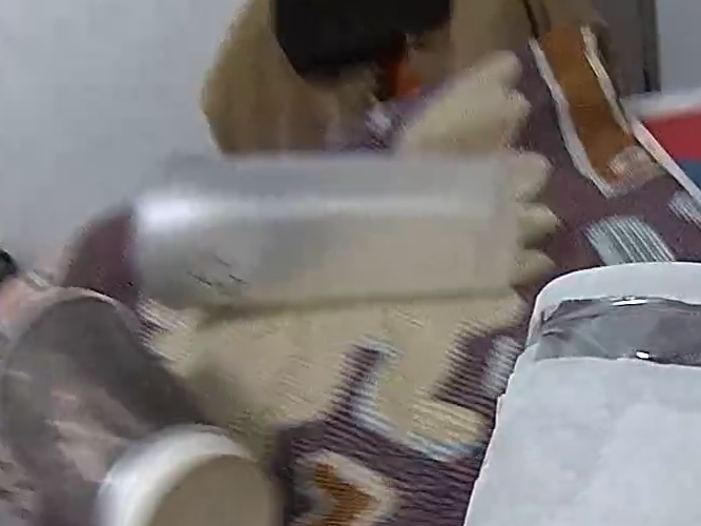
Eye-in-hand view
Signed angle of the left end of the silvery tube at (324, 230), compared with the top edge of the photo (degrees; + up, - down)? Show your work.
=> Ends: left (131, 249); right (522, 224)
Result: -4
